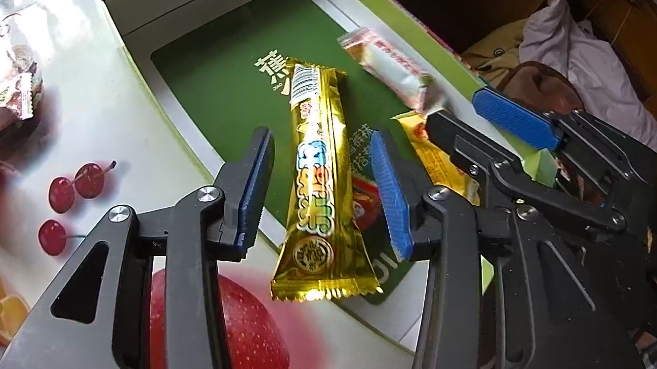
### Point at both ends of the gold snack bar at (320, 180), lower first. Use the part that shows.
(327, 300) and (313, 58)

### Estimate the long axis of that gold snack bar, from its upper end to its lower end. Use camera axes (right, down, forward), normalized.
(0.07, 0.90, -0.42)

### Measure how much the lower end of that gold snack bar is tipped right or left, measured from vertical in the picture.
right by 3°

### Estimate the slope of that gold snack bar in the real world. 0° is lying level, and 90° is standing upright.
14°

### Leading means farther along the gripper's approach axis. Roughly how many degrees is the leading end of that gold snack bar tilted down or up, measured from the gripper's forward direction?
up by 26°

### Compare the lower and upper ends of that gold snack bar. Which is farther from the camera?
upper

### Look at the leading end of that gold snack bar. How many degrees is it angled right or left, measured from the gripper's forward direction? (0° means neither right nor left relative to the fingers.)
left by 3°

